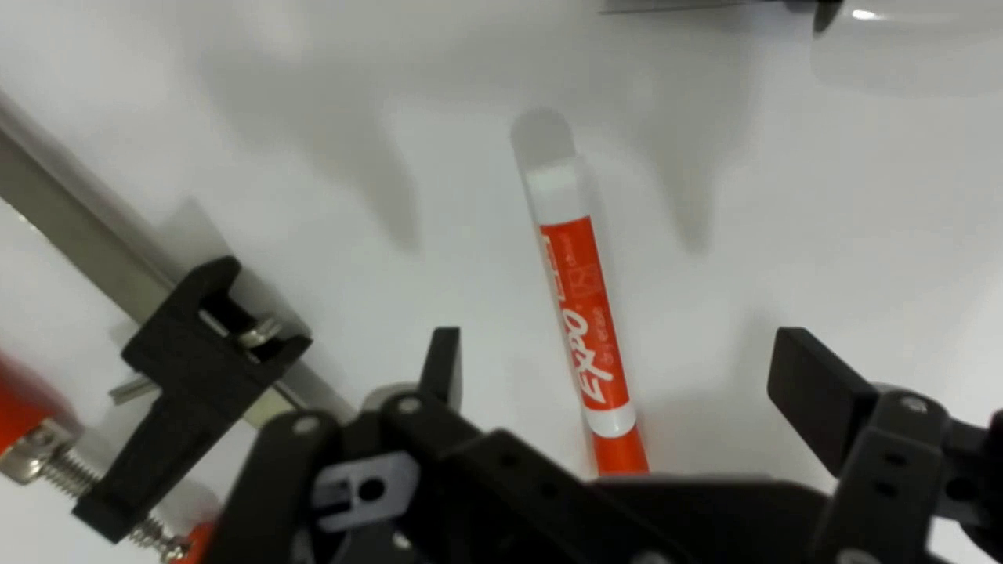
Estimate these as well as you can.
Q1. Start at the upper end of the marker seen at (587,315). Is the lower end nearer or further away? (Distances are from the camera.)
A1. Further away

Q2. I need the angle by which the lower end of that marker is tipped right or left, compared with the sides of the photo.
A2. 13 deg right

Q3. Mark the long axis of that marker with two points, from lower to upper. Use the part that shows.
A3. (624,476) and (552,161)

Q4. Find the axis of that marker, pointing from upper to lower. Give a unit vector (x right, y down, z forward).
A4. (0.25, 0.93, 0.27)

